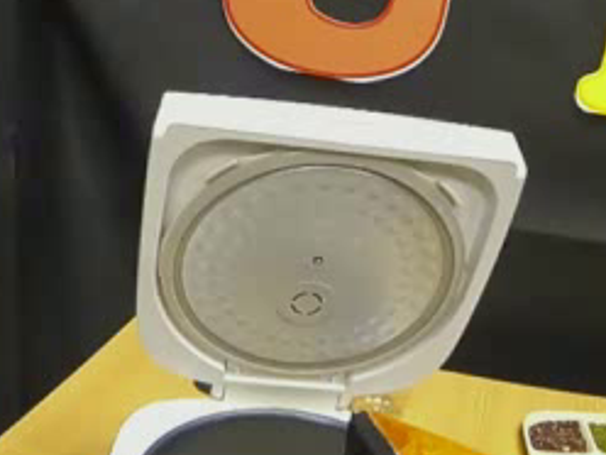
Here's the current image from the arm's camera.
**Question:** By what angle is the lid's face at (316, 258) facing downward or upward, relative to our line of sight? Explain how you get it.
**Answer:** Normal (right, down, forward): (0.03, 0.59, -0.80)
Result: Downward by 39 degrees

